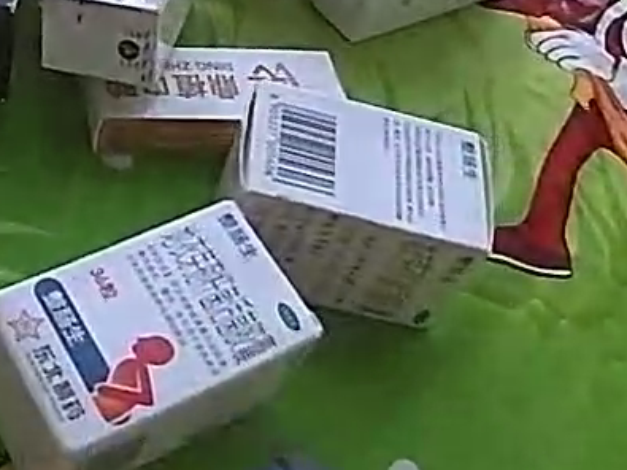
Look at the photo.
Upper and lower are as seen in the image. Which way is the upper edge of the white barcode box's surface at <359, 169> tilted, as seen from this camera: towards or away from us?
away
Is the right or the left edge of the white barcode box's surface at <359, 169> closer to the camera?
left
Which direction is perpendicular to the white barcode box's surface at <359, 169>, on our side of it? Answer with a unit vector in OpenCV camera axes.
[0.32, -0.55, -0.77]
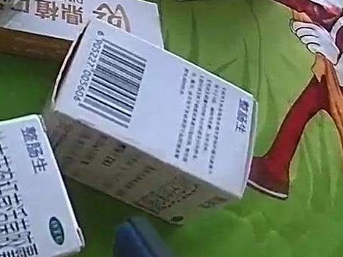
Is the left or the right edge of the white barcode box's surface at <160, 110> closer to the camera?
left
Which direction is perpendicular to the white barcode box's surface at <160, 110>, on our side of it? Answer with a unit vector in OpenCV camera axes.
[0.48, -0.38, -0.79]
